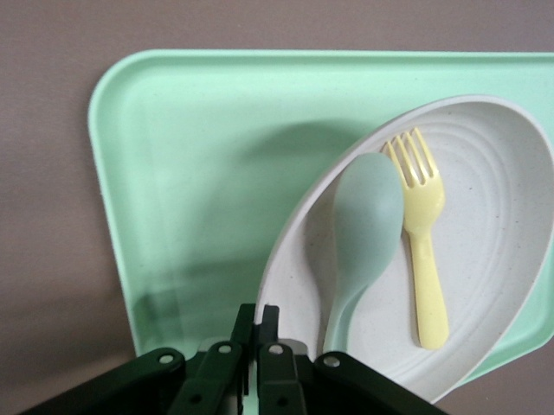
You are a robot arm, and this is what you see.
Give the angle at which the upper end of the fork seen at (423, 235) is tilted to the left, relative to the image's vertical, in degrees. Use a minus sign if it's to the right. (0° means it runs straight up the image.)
5
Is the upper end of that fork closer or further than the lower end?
closer
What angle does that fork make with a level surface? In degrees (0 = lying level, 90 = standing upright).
7 degrees
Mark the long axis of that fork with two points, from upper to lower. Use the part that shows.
(412, 128) and (434, 349)
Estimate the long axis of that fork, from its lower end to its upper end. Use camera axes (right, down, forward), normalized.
[-0.27, -0.86, -0.42]
